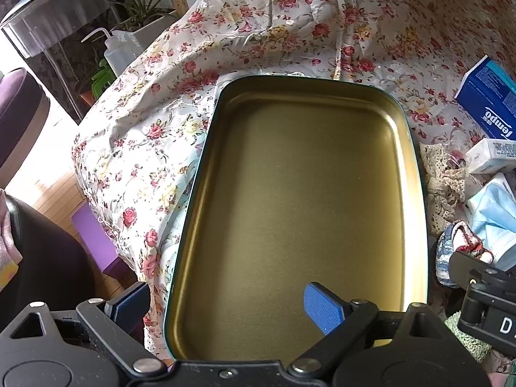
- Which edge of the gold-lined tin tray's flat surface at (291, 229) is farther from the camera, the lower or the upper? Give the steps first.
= Normal (right, down, forward): x=-0.04, y=-0.45, z=-0.89
Result: the upper edge
